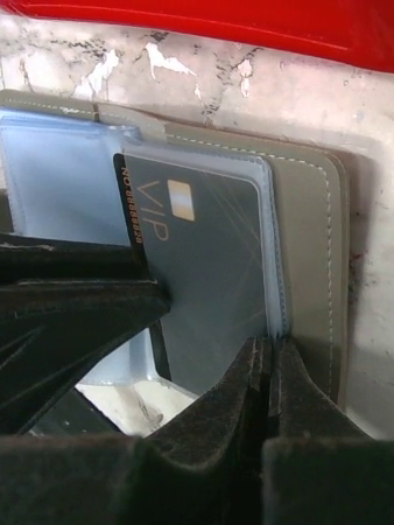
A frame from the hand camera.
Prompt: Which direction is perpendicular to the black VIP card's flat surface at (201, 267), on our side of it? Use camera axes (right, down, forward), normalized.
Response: x=-0.66, y=0.36, z=-0.66

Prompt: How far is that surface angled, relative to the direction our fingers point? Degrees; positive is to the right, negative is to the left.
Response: -34

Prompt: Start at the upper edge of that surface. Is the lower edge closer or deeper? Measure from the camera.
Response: Deeper

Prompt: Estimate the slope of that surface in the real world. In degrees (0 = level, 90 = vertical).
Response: 5 degrees

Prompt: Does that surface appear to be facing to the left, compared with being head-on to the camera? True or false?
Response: True

